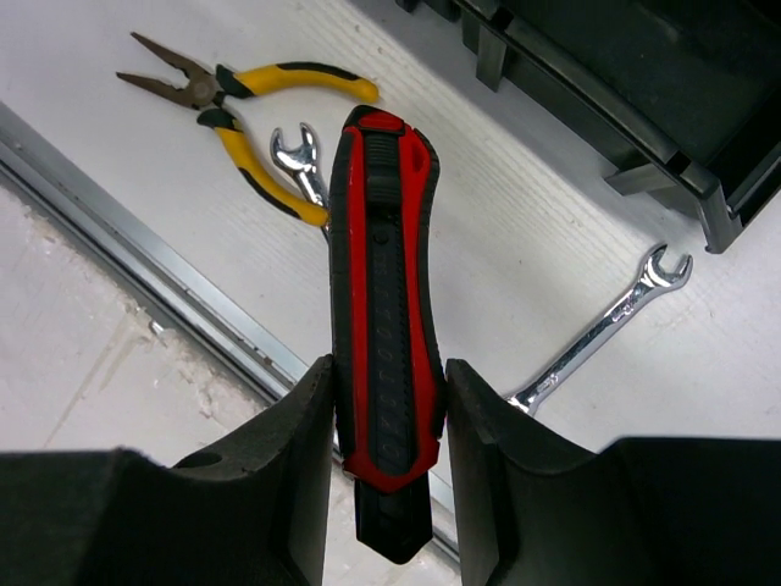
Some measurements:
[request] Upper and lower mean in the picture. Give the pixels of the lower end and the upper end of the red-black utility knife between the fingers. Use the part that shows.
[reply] (397, 561) and (377, 104)
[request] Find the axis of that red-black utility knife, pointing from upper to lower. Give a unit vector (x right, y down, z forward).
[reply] [0.04, 0.90, -0.44]
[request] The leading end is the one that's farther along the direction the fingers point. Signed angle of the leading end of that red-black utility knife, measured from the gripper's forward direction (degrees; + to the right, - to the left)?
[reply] -2
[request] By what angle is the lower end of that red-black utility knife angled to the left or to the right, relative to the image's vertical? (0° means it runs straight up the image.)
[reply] Right by 2°.
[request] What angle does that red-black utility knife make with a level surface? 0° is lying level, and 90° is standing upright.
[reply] 32°.
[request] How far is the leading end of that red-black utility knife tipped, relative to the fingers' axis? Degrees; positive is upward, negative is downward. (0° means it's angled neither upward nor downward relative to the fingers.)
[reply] 16
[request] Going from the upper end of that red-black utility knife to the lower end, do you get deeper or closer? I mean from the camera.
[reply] Closer.
